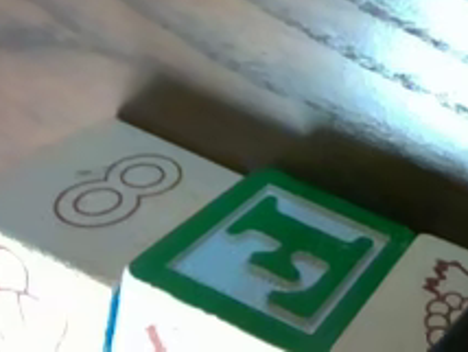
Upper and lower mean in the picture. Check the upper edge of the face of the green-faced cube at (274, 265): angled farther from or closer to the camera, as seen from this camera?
Farther from the camera
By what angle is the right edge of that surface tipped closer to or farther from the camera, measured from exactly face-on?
5° farther from the camera
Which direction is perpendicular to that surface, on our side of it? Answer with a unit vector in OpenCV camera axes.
x=0.05, y=-0.79, z=-0.61
